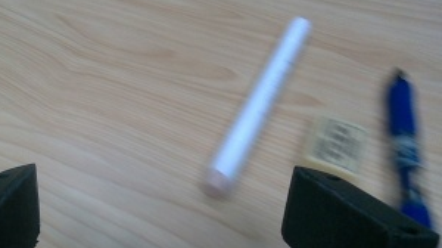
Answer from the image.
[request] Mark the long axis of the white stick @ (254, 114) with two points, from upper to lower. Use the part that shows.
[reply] (305, 19) and (210, 195)
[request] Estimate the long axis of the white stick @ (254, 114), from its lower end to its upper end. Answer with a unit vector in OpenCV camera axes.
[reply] x=0.37, y=-0.64, z=0.67
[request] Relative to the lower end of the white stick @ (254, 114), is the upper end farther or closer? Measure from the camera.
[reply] farther
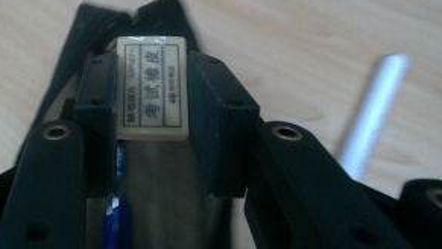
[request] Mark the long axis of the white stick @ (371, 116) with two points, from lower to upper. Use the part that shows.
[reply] (345, 175) and (399, 54)
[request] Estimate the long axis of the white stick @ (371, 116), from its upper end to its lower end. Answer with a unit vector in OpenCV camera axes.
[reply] x=-0.50, y=0.79, z=-0.37
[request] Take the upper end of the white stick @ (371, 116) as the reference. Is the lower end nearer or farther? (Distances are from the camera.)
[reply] nearer
